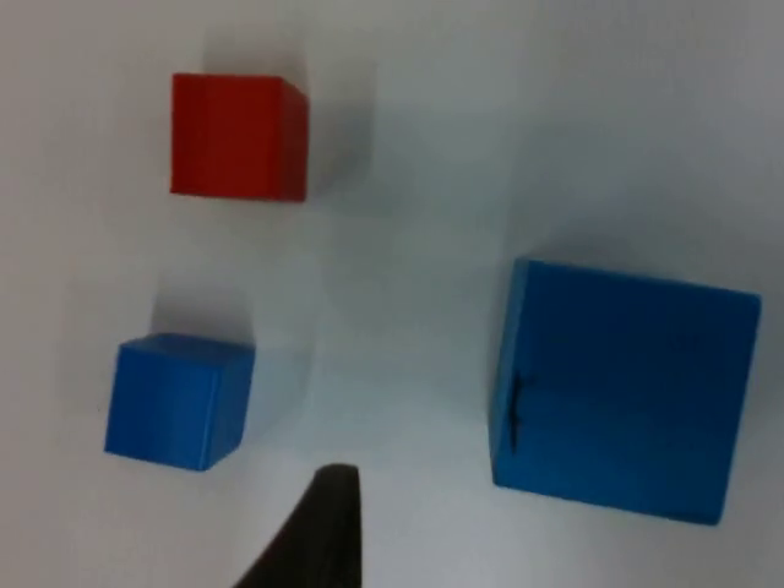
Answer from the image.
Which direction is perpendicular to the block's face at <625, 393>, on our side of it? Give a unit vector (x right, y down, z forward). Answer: (-0.14, -0.08, -0.99)
